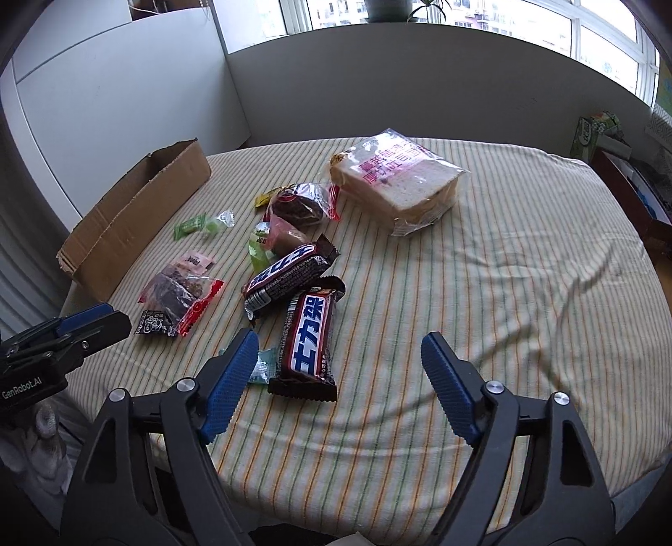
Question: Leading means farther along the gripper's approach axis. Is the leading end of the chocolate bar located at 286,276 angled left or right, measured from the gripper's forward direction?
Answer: Right

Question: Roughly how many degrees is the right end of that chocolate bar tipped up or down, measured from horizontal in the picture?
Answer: 35 degrees up

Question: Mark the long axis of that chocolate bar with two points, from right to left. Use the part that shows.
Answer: 332,244 and 241,308

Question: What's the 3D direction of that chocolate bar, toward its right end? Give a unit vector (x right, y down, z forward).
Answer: x=0.81, y=-0.57, z=0.14

